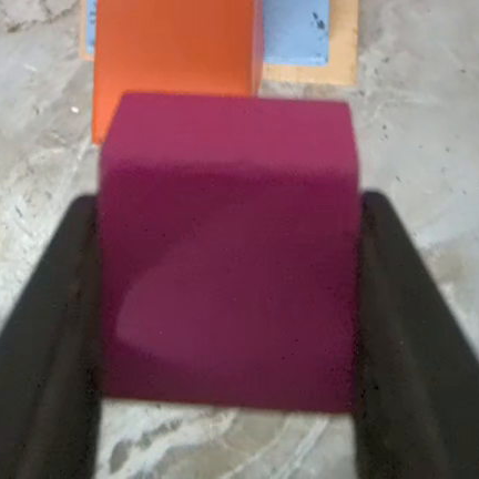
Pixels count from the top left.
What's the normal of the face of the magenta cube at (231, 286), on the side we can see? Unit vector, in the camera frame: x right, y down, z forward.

x=-0.06, y=0.48, z=-0.87

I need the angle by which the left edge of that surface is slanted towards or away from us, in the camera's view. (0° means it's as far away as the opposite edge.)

Away from us by 5 degrees.

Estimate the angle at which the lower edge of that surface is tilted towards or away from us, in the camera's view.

Away from us by 32 degrees.

